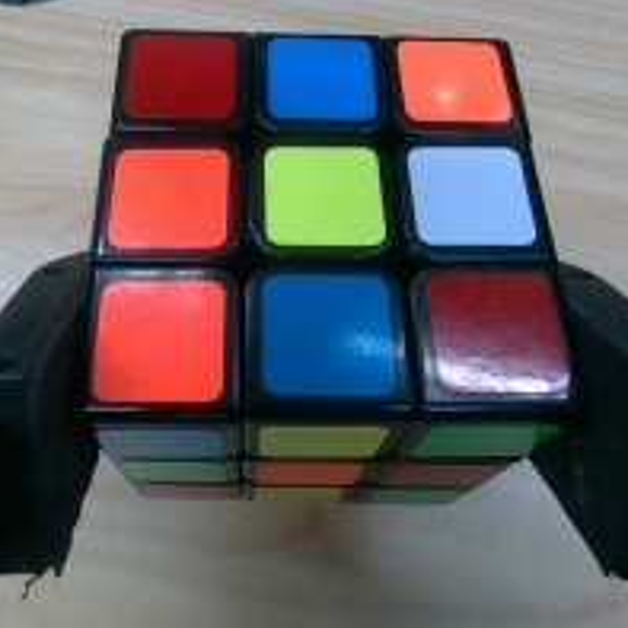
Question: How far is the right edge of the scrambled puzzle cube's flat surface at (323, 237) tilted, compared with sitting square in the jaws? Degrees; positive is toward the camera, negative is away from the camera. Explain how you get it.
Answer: Normal (right, down, forward): (0.08, -0.34, -0.94)
Line between the fingertips: (0.99, 0.00, 0.12)
Result: 2

